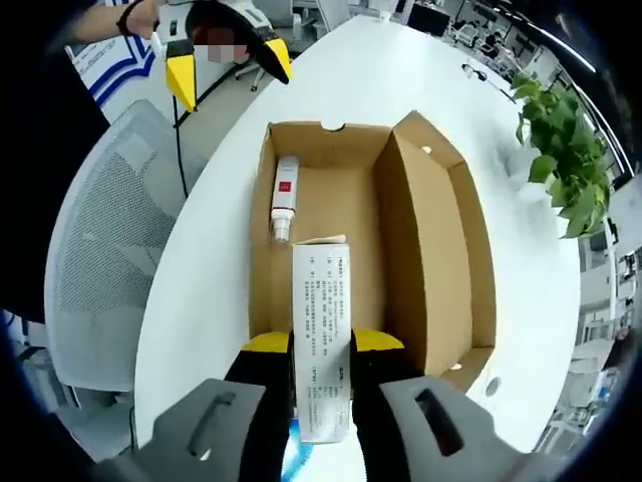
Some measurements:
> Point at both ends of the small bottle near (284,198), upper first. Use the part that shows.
(289,155) and (280,241)
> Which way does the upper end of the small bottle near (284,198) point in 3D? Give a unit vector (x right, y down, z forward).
[0.03, -0.97, 0.23]
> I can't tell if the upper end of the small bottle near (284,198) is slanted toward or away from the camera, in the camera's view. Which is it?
Away.
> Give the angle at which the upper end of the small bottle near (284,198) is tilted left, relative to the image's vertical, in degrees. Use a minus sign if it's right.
-6
